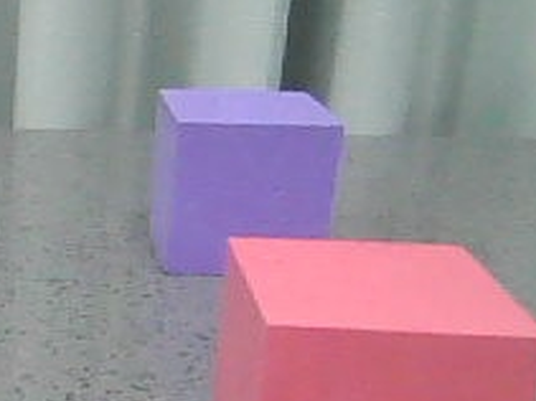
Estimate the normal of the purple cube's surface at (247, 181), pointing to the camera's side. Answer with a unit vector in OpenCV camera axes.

(0.15, 0.31, -0.94)

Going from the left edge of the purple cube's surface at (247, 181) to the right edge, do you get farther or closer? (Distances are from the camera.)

farther

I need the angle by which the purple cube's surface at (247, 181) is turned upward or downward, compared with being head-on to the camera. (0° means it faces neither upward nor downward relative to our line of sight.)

downward by 17 deg

